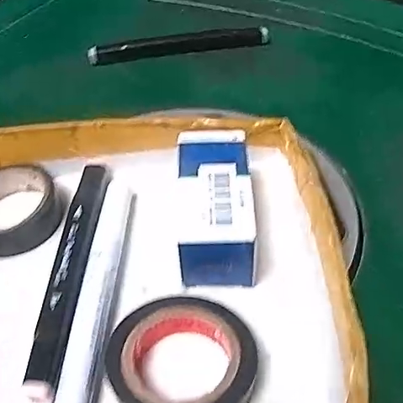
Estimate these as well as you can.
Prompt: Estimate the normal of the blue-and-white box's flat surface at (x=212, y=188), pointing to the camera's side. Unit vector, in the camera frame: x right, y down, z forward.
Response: [-0.06, -0.72, -0.70]

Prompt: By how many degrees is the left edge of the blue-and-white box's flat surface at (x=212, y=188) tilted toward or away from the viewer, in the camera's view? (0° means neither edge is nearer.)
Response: 3 deg away

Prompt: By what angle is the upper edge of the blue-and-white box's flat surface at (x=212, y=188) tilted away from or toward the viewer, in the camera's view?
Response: 47 deg away

